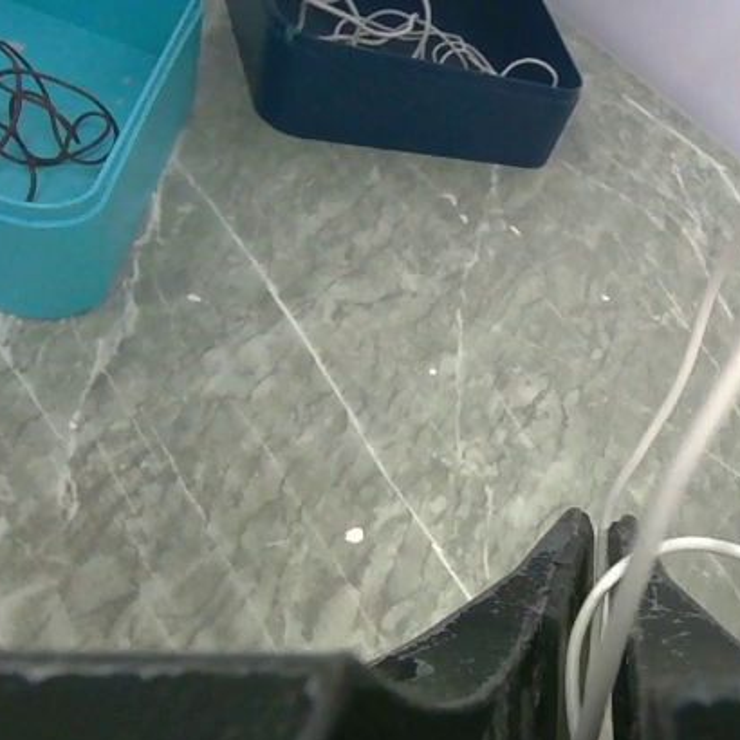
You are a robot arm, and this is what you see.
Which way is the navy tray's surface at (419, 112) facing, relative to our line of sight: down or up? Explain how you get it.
Normal (right, down, forward): (0.22, 0.79, -0.58)
Result: down
